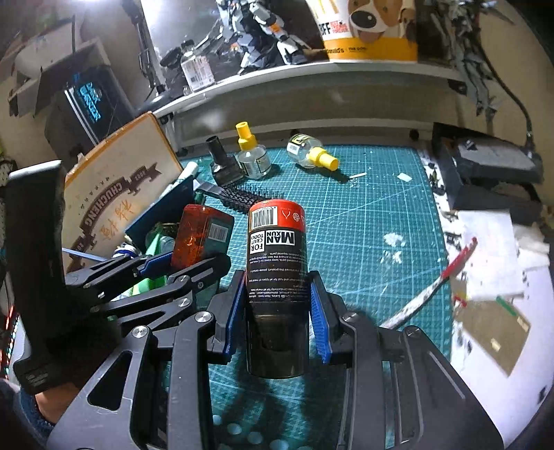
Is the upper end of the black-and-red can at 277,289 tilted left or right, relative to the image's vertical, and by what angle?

2 degrees left.

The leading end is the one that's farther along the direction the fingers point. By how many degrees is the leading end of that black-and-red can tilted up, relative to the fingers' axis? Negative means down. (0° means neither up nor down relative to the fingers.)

56

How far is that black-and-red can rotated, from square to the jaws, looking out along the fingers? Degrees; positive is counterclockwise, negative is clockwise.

3

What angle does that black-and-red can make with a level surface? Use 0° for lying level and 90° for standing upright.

24 degrees.

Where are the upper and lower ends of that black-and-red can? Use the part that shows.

274,199 and 281,378

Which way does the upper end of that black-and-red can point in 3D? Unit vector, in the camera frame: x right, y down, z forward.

(-0.04, -0.95, 0.32)

